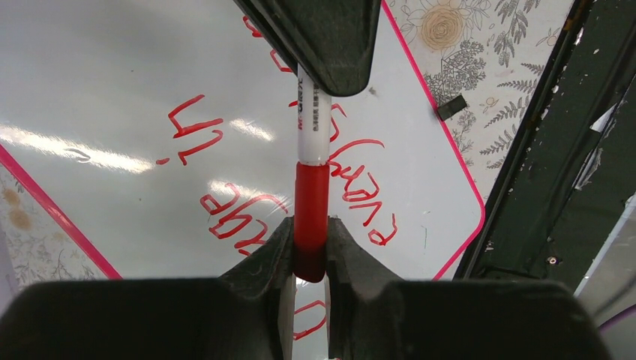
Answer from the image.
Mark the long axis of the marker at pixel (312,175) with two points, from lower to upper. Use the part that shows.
(309,282) and (315,66)
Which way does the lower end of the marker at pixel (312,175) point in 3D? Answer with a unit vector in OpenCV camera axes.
(-0.03, 0.96, 0.29)
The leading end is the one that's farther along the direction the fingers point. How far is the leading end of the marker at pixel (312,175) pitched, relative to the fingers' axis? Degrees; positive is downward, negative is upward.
-57
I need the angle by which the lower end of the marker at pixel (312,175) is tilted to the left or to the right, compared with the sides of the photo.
2° to the left
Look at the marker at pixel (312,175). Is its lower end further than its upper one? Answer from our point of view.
Yes
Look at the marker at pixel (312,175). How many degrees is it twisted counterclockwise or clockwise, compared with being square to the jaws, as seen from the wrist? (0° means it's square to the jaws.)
2° clockwise
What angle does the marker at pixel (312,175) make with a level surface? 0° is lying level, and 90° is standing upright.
5°
